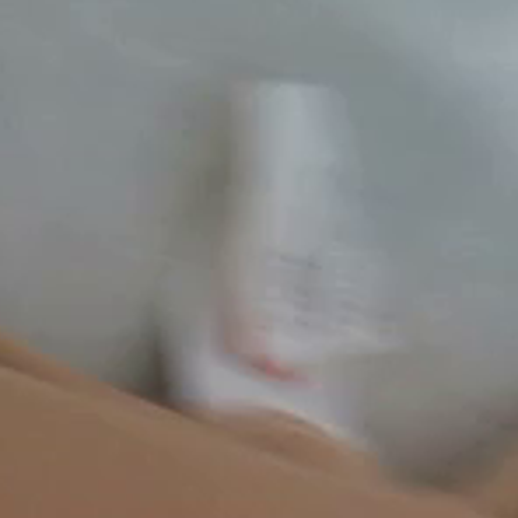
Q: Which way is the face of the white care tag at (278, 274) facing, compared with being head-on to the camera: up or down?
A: down
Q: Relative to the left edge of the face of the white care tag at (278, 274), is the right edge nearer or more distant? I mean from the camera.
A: more distant
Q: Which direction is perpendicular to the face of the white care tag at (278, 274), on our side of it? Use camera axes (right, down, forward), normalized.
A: x=0.65, y=0.12, z=-0.75
